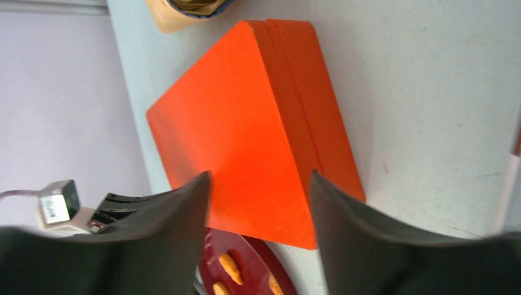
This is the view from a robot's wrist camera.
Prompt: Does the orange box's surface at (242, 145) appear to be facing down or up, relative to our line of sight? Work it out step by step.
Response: Normal (right, down, forward): (-0.72, 0.29, -0.62)
Result: Down

